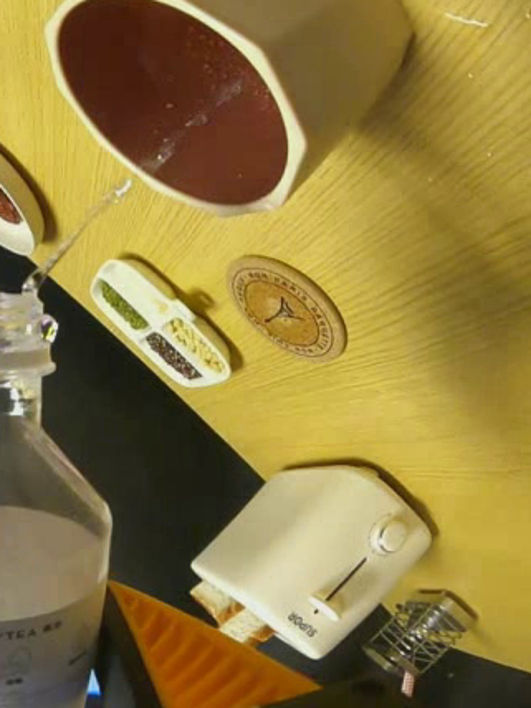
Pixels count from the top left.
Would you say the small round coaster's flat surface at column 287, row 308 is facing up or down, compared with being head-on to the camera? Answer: Down.
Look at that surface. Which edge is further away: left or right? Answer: Left.
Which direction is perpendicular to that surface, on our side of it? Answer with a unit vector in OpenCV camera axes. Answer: x=-0.65, y=0.65, z=-0.39
